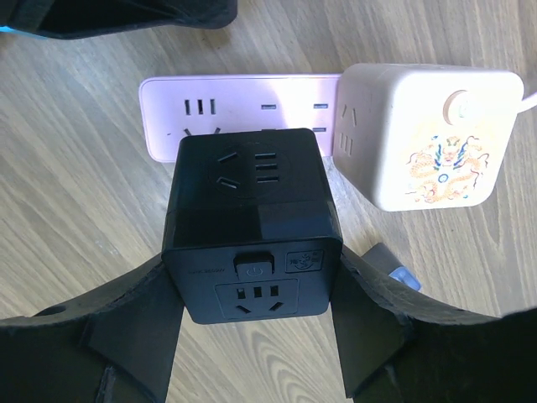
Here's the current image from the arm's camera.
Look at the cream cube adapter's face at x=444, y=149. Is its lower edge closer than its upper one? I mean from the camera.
No
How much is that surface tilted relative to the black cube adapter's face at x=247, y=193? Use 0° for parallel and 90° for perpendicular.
63°
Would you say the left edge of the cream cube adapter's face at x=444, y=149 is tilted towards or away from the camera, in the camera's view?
Towards
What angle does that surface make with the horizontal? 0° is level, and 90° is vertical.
1°
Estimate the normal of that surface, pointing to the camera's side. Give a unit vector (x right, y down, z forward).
(0.14, 0.39, -0.91)
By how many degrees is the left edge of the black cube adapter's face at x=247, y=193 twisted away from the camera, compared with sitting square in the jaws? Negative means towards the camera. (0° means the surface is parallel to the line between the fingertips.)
0
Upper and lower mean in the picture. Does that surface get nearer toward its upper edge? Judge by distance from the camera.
No
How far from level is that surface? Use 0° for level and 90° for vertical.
63°
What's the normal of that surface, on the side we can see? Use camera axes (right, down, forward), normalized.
(-0.02, -0.64, -0.77)
